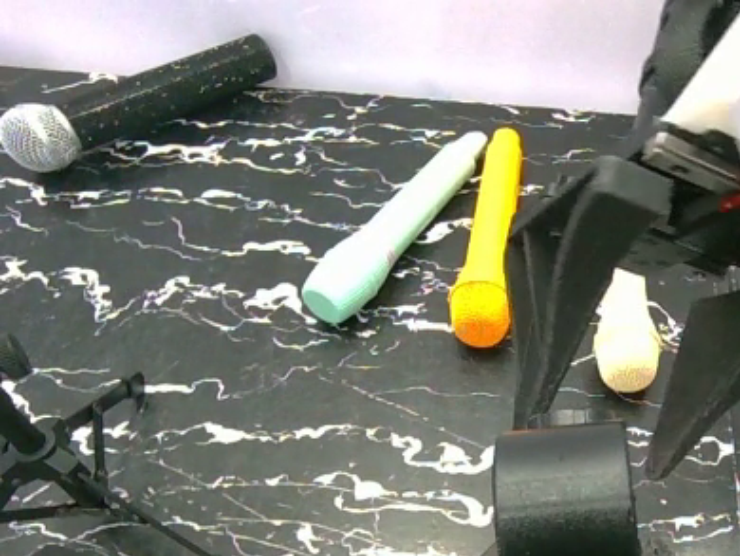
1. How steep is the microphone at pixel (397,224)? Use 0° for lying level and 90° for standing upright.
5 degrees
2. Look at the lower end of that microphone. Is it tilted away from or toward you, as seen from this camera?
Toward
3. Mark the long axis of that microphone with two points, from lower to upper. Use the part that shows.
(313,314) and (483,134)
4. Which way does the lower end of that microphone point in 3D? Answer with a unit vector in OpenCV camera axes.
[-0.54, 0.59, -0.60]
